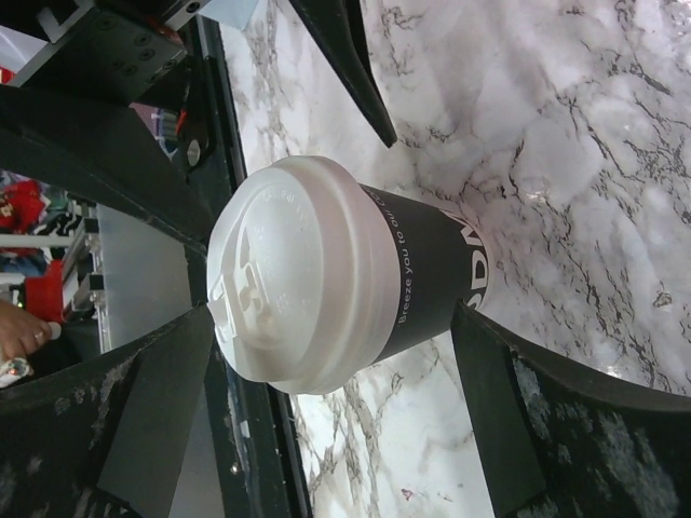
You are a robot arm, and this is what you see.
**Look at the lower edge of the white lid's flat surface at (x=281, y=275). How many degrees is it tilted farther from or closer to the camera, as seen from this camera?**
3 deg closer to the camera

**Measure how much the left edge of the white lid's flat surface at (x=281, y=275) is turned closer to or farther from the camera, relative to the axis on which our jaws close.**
46 deg farther from the camera

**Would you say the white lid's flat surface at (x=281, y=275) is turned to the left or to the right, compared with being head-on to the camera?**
To the left

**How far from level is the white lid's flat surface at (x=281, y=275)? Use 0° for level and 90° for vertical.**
3 deg

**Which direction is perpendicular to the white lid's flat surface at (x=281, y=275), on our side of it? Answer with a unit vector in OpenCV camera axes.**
x=-0.73, y=-0.05, z=-0.69

